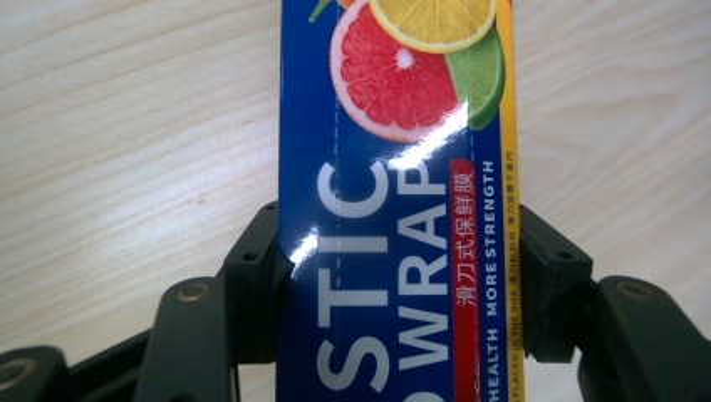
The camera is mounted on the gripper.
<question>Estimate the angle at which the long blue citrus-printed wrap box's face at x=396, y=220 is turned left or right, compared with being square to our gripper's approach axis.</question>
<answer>1 deg right</answer>
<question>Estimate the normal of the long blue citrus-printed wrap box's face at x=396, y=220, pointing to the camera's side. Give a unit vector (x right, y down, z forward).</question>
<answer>[0.01, -0.10, -1.00]</answer>
